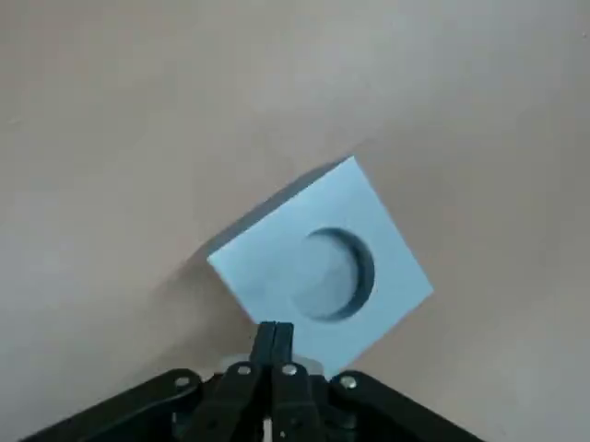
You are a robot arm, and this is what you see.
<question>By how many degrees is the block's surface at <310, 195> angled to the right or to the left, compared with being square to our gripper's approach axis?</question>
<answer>15 deg to the right</answer>
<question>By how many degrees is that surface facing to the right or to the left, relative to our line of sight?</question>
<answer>17 deg to the right</answer>
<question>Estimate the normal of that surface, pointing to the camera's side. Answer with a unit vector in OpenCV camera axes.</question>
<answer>[0.24, 0.02, -0.97]</answer>
